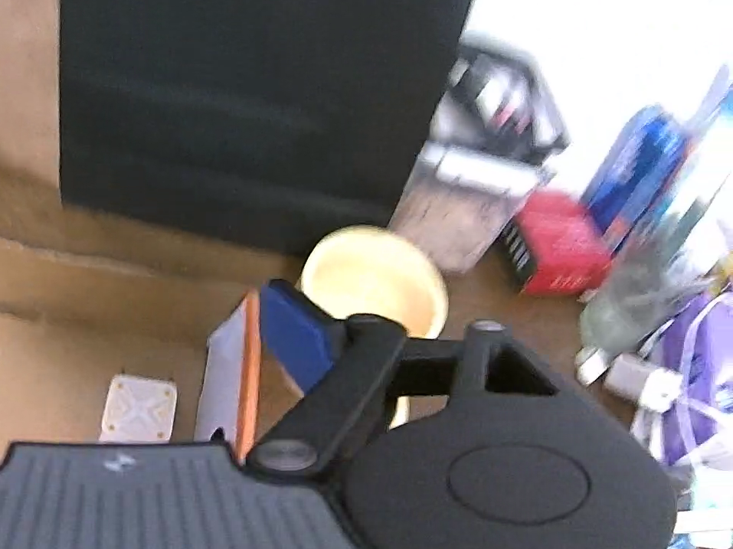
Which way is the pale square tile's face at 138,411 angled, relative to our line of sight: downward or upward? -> upward
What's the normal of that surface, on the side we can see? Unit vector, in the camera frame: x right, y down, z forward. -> x=0.33, y=-0.59, z=-0.73
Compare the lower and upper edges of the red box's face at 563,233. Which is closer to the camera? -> the lower edge
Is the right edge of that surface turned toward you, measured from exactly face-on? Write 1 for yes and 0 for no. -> 0
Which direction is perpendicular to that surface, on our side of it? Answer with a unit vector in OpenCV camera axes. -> x=0.34, y=-0.63, z=-0.70
